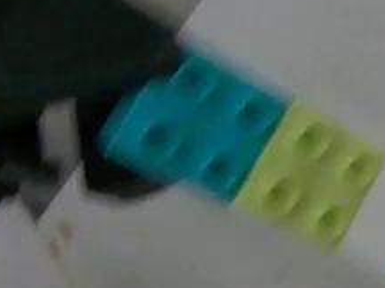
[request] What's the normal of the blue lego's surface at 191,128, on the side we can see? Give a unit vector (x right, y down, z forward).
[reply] x=0.17, y=0.16, z=-0.97
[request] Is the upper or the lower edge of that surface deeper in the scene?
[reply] lower
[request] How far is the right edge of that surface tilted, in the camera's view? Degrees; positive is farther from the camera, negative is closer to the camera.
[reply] 10
